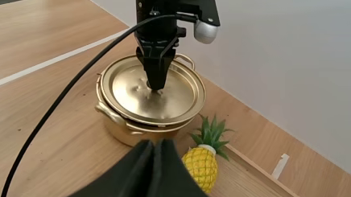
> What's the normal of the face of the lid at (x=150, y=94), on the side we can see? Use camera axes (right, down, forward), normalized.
(0.26, -0.71, -0.65)
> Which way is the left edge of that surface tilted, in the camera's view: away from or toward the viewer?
Toward.
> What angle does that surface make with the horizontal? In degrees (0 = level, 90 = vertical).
1°.
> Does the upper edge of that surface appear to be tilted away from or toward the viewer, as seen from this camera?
Away.
